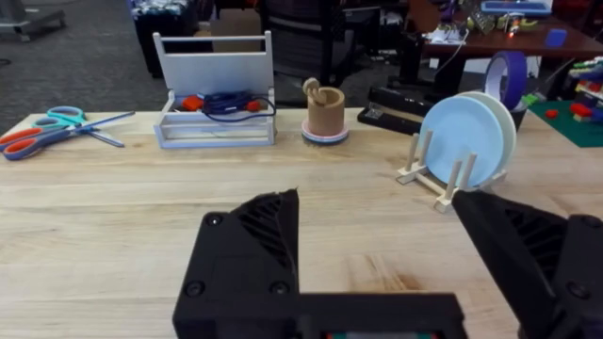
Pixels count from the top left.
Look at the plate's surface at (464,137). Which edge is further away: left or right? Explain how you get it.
Normal (right, down, forward): x=-0.82, y=0.18, z=-0.54
Result: The left edge
